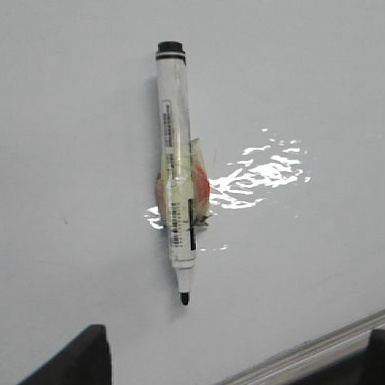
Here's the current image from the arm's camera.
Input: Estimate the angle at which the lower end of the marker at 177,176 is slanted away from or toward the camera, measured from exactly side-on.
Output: 4 degrees away from the camera
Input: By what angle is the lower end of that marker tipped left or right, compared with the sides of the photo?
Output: 4 degrees right
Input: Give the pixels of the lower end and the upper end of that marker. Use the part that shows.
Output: 185,304 and 168,41
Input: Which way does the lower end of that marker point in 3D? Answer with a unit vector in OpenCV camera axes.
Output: (0.05, 0.99, 0.10)
